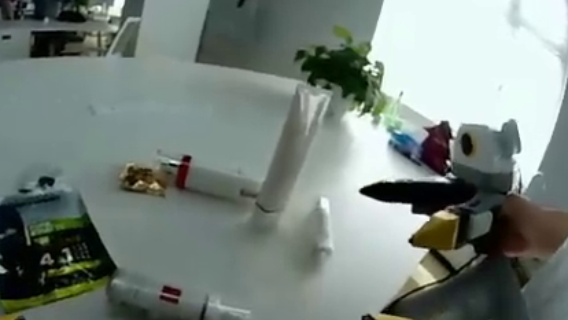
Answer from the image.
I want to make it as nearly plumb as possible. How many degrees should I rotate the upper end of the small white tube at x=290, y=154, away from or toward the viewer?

Turn it toward the viewer by 2°

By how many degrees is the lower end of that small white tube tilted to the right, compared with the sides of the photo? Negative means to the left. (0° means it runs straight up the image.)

-21

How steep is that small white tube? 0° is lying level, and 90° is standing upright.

88°

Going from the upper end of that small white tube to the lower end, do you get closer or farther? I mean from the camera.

Farther

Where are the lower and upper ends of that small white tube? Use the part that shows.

x=263, y=220 and x=315, y=87

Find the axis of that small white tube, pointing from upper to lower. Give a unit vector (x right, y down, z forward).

(-0.35, 0.87, 0.34)

